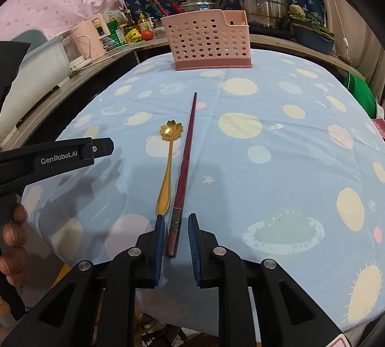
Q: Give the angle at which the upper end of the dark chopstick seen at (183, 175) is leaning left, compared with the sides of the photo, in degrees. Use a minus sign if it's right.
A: -9
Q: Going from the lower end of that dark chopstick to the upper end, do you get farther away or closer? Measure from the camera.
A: Farther away.
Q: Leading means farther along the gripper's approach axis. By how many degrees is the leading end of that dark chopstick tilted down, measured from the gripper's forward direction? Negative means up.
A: -42
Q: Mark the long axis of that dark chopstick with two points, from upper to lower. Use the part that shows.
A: (195, 92) and (169, 258)
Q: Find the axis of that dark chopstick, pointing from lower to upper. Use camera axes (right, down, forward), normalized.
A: (0.10, -0.80, 0.59)
